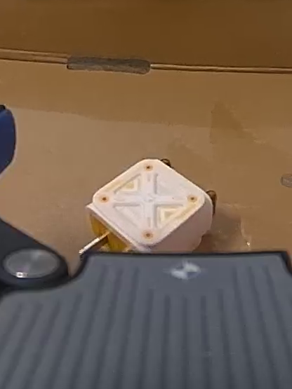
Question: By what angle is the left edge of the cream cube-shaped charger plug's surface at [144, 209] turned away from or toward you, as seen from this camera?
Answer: 3 degrees away

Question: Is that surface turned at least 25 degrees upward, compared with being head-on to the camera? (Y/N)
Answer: Y

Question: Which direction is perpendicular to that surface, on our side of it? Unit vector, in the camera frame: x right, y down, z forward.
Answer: (-0.04, -0.57, -0.82)

